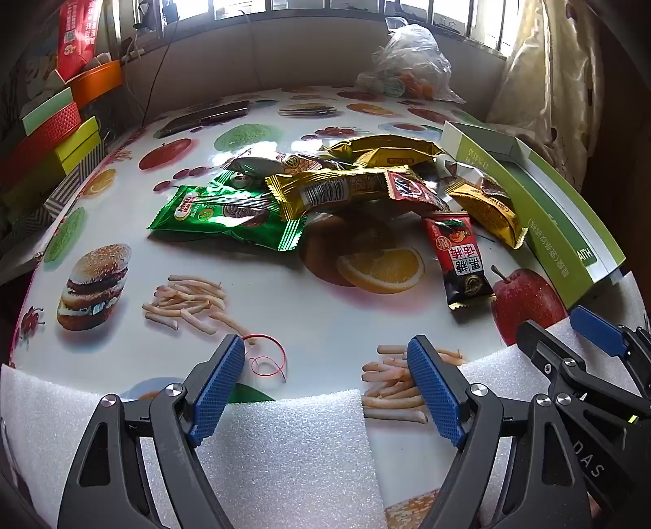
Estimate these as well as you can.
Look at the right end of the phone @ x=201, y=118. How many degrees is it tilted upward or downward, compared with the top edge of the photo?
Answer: 16° upward.
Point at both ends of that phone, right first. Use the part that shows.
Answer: x=250, y=107 and x=153, y=134
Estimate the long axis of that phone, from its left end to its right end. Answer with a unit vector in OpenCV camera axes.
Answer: x=0.98, y=-0.16, z=0.13
